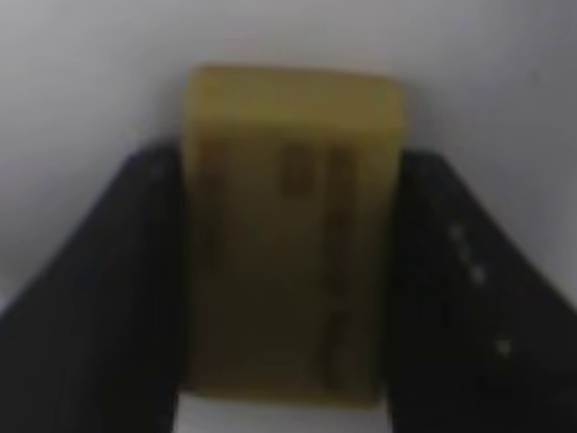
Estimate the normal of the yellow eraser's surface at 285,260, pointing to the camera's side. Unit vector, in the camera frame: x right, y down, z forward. x=-0.03, y=0.51, z=-0.86
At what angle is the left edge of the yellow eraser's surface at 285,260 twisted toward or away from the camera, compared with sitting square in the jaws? 3° away
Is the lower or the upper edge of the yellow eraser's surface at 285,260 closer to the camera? upper
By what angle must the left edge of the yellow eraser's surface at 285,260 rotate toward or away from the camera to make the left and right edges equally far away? turn it 3° toward the camera
